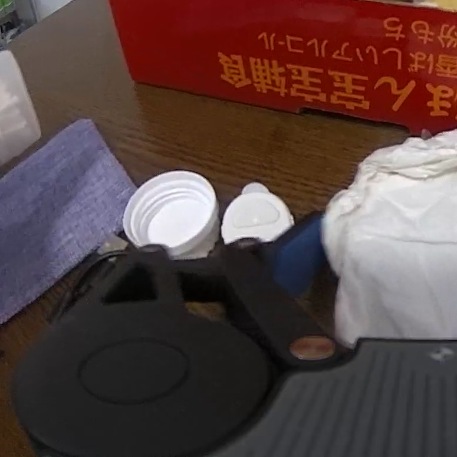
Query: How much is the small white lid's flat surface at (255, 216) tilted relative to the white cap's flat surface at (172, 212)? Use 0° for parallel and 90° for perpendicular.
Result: 9°.
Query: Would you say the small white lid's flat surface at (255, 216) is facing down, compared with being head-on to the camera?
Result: No.
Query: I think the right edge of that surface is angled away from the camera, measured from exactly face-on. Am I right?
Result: No.
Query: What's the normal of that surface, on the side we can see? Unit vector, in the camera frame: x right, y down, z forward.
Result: x=-0.32, y=-0.43, z=-0.84
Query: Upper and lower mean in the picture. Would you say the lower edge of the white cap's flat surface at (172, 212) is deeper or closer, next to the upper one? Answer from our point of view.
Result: Closer.
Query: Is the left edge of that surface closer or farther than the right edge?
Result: Farther.
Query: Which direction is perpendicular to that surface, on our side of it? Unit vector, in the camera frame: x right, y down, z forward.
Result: x=-0.27, y=-0.56, z=-0.78
